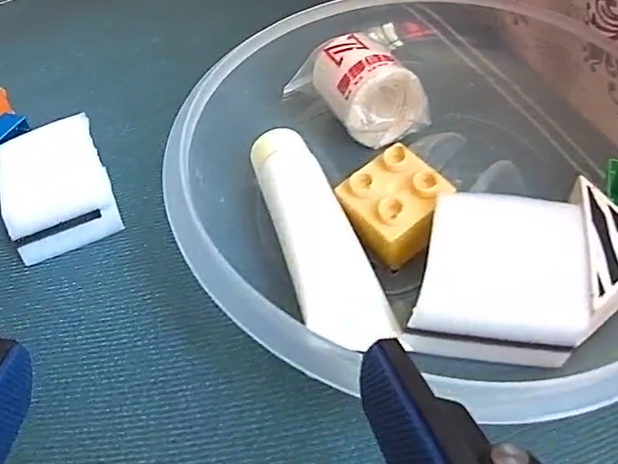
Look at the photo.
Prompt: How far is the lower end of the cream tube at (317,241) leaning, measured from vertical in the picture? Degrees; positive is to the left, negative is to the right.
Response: -22

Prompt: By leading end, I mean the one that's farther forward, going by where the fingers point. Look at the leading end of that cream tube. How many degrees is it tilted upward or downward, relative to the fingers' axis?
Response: 30° upward

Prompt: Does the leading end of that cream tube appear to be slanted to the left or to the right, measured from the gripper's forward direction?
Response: To the left

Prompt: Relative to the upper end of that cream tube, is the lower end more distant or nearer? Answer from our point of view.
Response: Nearer

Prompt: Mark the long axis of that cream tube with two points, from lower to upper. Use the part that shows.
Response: (361,353) and (270,130)

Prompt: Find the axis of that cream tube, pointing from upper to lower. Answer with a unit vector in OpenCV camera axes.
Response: [0.30, 0.73, -0.62]

